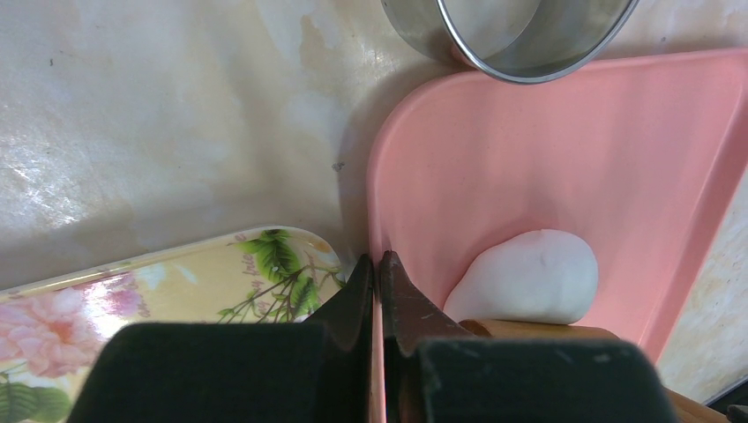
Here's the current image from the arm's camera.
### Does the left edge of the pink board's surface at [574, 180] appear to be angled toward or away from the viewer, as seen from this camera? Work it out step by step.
Normal (right, down, forward): x=0.36, y=0.42, z=-0.83
Result: Toward the viewer.

